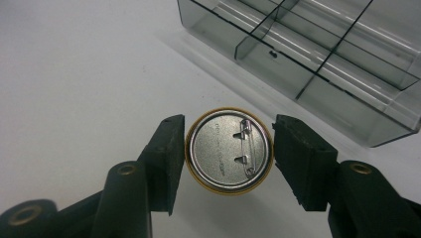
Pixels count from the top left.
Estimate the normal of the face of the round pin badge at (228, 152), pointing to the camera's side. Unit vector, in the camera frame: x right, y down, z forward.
x=-0.04, y=-0.28, z=-0.96

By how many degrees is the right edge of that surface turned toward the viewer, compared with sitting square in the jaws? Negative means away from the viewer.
3

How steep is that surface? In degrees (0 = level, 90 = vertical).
8 degrees

